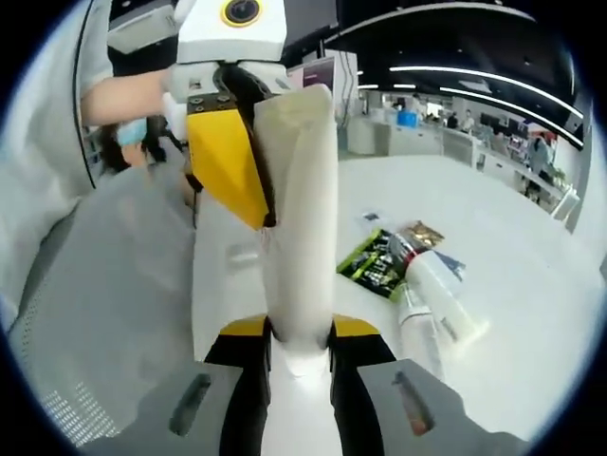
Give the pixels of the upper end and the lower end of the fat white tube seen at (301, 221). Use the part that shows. (300, 84) and (301, 359)
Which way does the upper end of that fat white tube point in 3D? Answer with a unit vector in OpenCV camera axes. (0.00, -0.95, -0.30)
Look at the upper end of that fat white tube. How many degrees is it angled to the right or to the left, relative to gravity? 4 degrees to the right
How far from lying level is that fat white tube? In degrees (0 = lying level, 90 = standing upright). 74 degrees
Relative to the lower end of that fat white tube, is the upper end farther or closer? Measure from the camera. closer
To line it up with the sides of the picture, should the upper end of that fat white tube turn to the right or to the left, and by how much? 0 degrees
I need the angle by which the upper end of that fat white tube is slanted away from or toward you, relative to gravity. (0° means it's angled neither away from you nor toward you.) 16 degrees away from me
